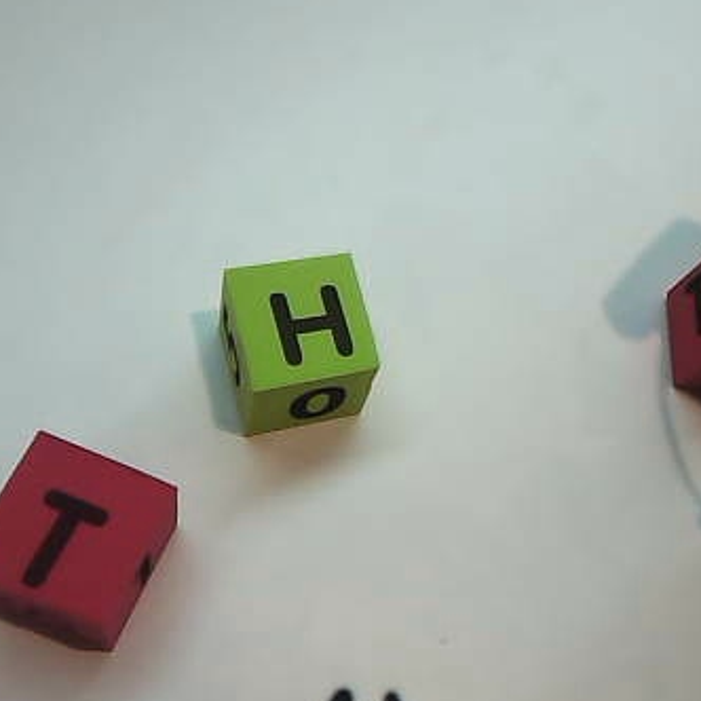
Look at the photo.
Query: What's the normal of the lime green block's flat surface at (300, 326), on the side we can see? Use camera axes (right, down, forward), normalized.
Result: [0.16, -0.41, -0.90]
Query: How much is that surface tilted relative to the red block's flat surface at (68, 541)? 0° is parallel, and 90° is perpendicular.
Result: 1 deg.
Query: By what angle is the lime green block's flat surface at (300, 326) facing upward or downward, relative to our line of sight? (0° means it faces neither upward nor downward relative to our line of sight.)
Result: 26 deg upward.
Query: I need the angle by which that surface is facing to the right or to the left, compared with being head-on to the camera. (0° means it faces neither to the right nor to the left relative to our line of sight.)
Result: 8 deg to the right.
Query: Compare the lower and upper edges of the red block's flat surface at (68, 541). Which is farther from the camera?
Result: The upper edge.
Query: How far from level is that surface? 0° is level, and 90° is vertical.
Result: 1 deg.
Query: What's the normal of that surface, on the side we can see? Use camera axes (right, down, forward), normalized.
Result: [0.17, -0.41, -0.89]
